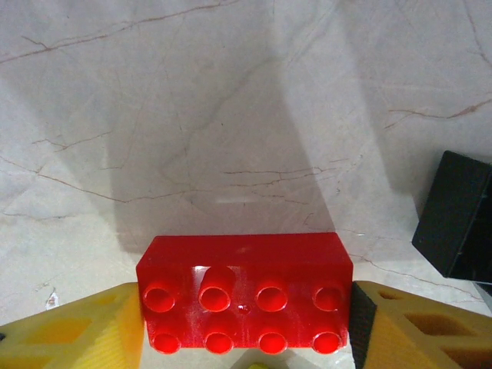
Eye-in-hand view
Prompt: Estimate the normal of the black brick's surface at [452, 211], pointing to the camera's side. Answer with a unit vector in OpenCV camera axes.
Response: (-0.99, -0.15, -0.03)

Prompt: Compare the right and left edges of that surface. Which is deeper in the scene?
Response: The left edge.

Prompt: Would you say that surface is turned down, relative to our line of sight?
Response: No.

